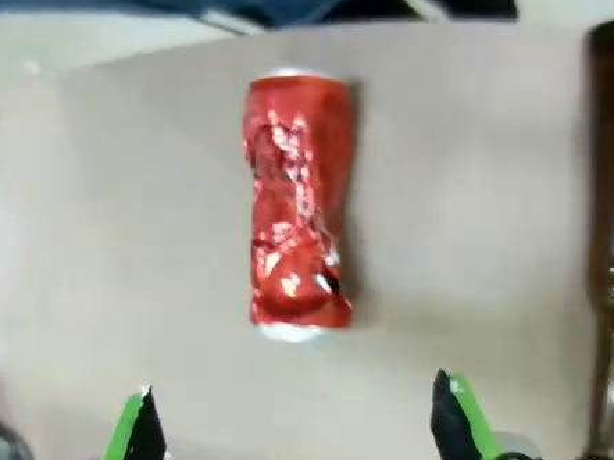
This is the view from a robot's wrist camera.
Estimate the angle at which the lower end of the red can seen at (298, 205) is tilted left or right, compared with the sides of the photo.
Right by 1°.

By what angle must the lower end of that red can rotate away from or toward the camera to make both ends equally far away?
Turn it toward the camera by 1°.

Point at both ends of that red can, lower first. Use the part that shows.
(300, 341) and (294, 69)

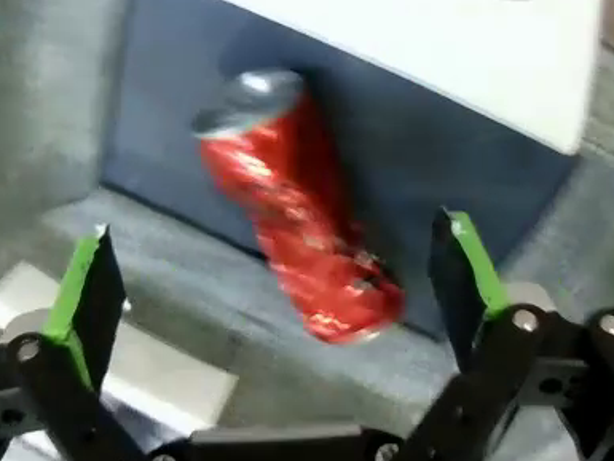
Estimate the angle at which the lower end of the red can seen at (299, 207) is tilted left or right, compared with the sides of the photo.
Right by 24°.

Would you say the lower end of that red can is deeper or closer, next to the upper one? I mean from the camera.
Deeper.

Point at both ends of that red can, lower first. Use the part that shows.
(358, 340) and (239, 75)

